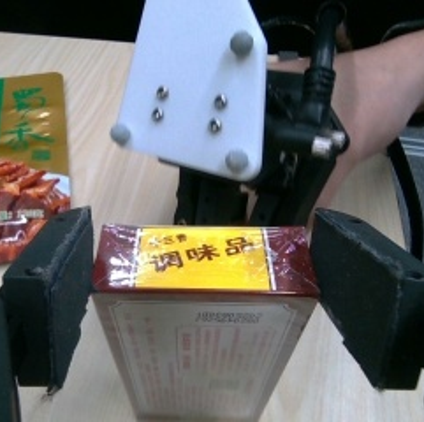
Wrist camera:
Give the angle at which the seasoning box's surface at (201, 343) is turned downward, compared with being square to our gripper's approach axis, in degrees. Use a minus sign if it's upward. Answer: 25
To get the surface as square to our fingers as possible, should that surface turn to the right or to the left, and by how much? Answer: turn it 2° to the right
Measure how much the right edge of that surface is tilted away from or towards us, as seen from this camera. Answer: 2° away from us
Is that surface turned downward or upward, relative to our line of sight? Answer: downward
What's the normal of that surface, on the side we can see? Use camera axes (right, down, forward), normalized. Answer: [0.05, 0.69, -0.72]
